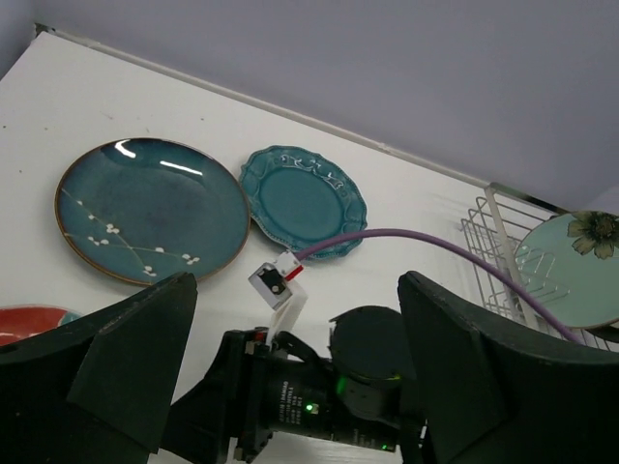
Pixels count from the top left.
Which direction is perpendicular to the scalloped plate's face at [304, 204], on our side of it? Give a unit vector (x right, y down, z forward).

[0.40, -0.53, -0.75]

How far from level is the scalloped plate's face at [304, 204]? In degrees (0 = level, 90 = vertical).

1°

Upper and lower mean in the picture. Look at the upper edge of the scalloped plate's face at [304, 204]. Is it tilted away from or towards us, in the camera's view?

away

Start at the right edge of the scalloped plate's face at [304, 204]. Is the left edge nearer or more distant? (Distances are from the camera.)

nearer

